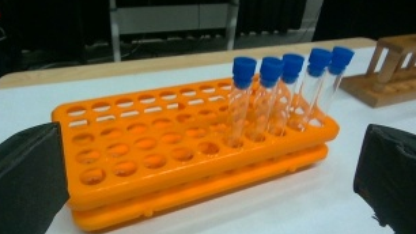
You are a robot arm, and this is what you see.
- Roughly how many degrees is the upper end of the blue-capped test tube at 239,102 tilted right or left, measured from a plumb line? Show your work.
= Ends: upper 246,57; lower 232,146
Axis, lower to upper (right, down, forward): (0.06, -0.80, -0.59)
Up: (0.10, -0.83, -0.54)
Result: Left by 2 deg.
